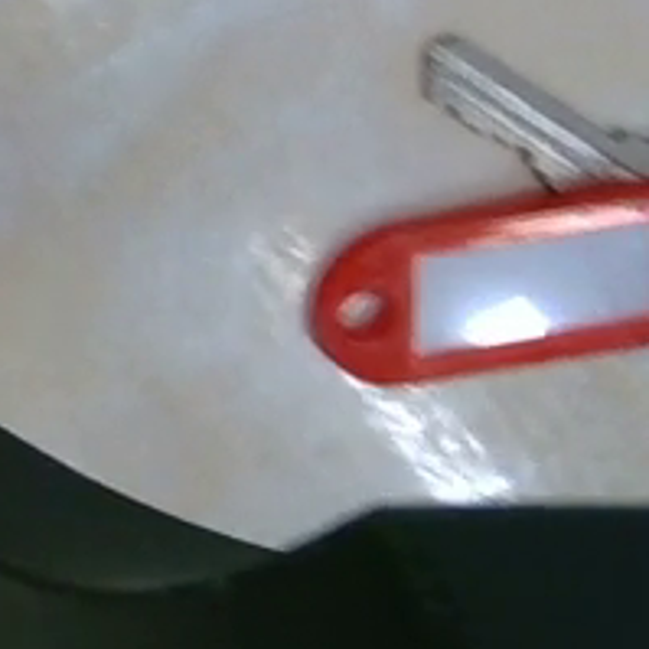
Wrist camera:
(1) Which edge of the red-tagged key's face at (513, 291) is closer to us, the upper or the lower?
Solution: Upper.
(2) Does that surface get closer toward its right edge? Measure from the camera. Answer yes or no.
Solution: No.
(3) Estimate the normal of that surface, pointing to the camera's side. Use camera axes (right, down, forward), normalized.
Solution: [0.45, 0.44, -0.77]
